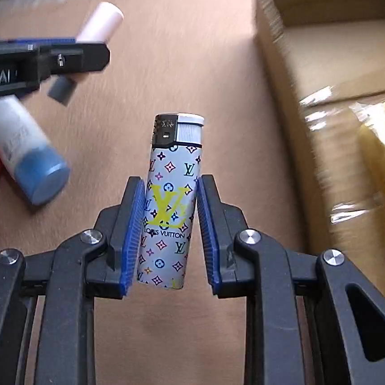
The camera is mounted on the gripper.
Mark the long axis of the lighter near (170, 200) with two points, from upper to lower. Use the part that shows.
(180, 113) and (159, 287)
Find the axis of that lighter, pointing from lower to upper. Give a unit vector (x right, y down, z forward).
(0.10, -0.99, 0.10)
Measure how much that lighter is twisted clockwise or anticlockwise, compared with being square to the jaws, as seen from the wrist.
8° clockwise
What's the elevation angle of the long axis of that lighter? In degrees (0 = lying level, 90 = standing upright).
2°
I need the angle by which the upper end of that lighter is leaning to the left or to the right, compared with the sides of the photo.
7° to the right
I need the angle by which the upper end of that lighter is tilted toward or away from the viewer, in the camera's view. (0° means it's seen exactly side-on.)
4° away from the viewer
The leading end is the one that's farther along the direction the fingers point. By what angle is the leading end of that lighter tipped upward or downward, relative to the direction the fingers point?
53° upward
